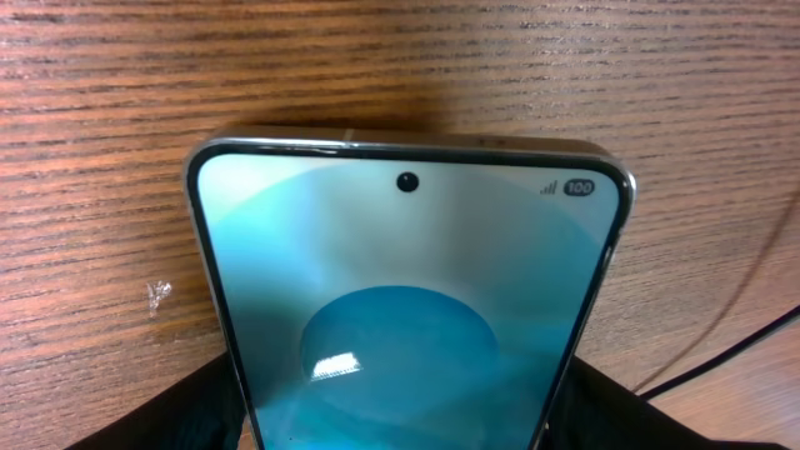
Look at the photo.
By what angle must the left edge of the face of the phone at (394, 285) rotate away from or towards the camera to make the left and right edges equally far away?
0 degrees

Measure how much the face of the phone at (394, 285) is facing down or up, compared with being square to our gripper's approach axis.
4 degrees down

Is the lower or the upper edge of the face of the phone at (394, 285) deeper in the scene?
lower

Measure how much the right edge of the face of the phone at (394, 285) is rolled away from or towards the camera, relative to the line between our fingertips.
1 degree away

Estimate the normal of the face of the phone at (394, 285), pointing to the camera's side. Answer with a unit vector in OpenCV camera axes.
x=0.02, y=0.50, z=-0.86

